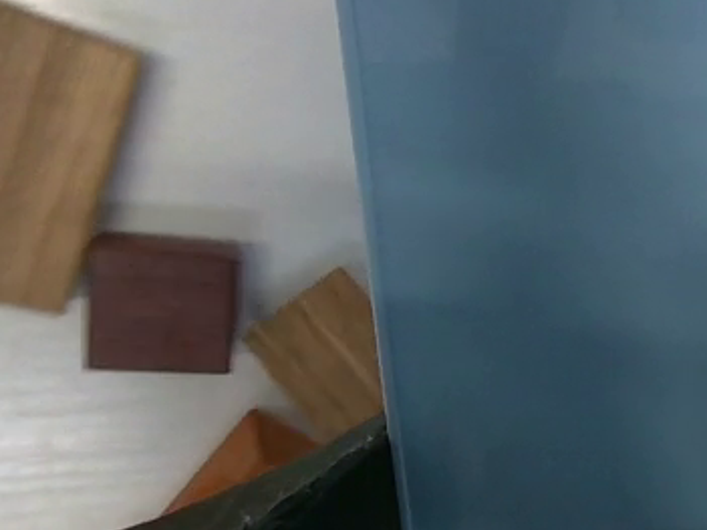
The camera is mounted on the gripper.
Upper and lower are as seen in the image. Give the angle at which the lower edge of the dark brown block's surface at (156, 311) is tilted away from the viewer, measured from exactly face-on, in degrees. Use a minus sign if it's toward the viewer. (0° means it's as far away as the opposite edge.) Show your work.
Normal (right, down, forward): x=0.18, y=0.23, z=-0.96
Result: 16
